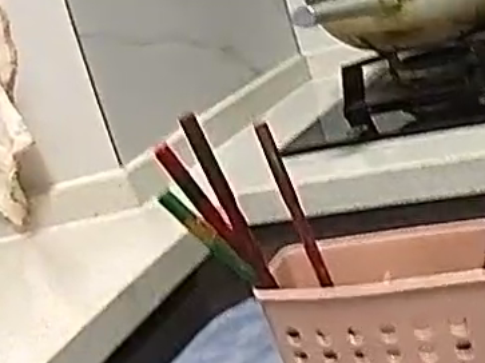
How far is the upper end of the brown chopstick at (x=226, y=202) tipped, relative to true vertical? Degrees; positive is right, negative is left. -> -6
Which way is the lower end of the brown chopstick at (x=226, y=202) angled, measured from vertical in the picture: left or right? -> right
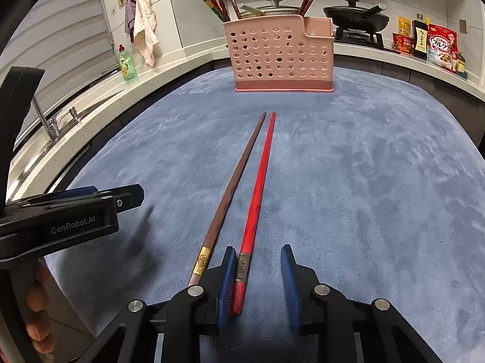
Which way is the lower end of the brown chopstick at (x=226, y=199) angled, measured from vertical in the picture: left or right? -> left
